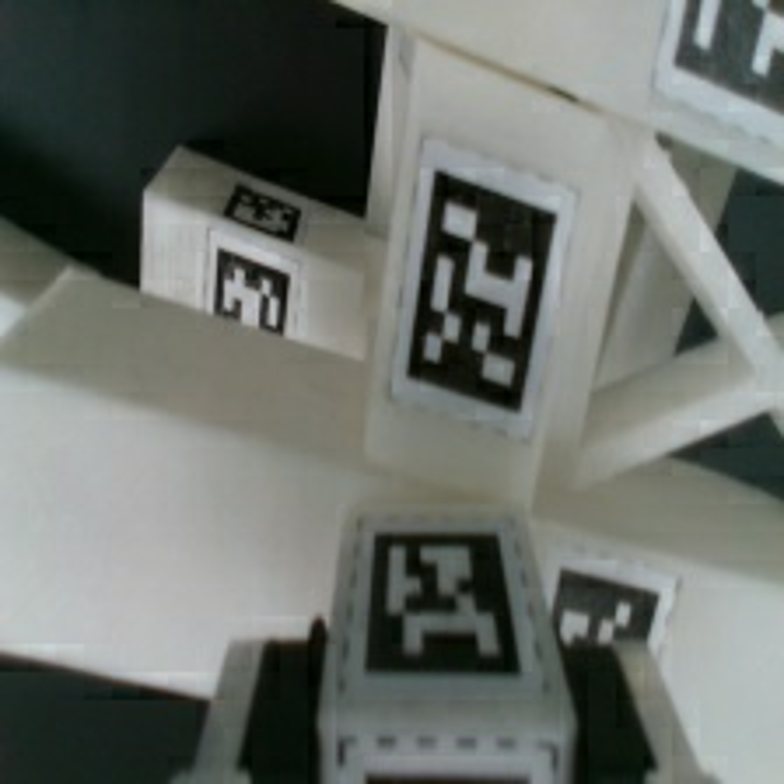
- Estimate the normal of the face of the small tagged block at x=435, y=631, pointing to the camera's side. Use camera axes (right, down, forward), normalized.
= (0.01, -0.90, -0.44)
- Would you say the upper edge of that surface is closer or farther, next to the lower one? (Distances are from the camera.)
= farther
